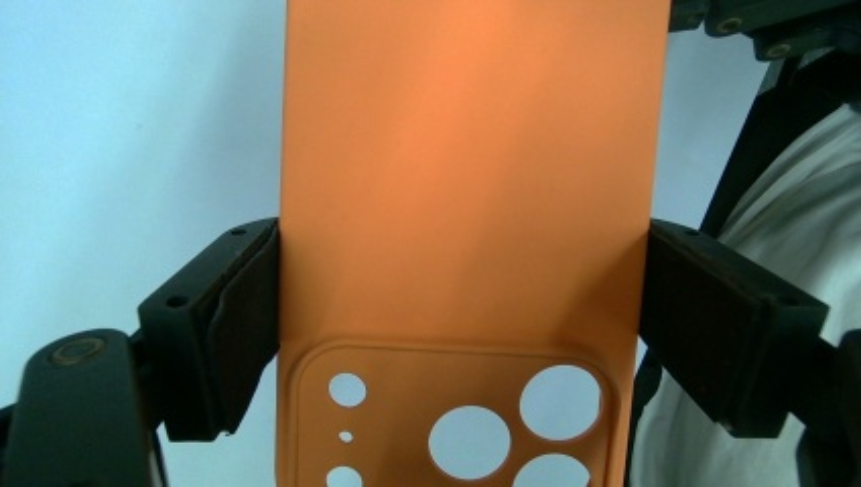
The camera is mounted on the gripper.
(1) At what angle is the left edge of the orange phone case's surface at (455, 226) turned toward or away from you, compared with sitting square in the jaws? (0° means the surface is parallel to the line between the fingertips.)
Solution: toward by 2°
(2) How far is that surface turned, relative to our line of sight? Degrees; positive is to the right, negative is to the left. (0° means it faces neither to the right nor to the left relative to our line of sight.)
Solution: 5
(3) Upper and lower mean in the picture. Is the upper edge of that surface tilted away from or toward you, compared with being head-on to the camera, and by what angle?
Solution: toward by 2°
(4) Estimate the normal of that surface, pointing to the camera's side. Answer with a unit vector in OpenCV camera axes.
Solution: x=0.03, y=0.07, z=-1.00
